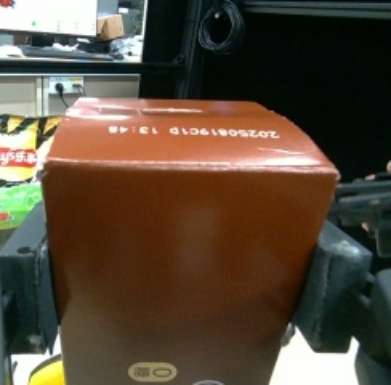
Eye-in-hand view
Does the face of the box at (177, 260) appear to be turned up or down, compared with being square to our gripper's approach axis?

Down

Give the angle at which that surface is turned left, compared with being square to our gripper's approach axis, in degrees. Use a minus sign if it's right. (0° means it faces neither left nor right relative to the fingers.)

-2

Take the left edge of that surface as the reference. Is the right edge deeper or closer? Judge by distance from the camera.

Deeper

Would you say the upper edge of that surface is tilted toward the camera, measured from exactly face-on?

Yes

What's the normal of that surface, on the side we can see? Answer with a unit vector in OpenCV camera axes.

[0.17, 0.46, -0.87]

